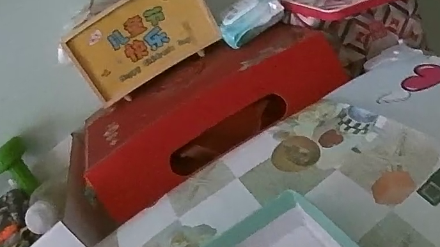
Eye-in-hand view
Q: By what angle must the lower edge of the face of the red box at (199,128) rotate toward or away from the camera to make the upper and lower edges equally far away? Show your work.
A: Normal (right, down, forward): [0.10, -0.06, -0.99]
Result: Turn it 3° away from the camera
